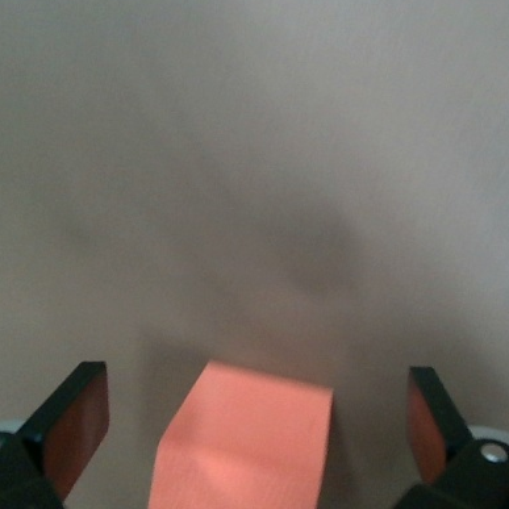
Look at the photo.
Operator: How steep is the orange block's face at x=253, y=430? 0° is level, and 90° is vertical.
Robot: 88°
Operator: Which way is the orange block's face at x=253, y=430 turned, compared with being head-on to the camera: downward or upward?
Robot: upward
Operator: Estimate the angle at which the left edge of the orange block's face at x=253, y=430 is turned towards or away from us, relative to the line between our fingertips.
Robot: towards us by 13°
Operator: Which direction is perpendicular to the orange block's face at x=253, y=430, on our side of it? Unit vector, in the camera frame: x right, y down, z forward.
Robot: x=0.19, y=-0.94, z=-0.29
